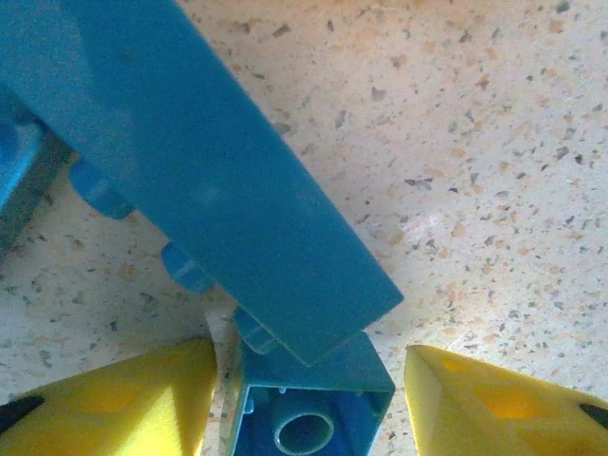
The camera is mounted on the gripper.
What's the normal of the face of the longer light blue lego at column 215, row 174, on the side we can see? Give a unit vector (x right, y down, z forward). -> x=0.15, y=0.39, z=-0.91
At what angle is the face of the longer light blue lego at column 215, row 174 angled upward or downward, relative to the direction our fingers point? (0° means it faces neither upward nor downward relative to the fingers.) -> up by 4 deg
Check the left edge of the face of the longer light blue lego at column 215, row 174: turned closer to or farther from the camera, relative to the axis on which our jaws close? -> closer
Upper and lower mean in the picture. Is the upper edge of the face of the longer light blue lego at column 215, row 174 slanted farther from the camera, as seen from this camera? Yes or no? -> no
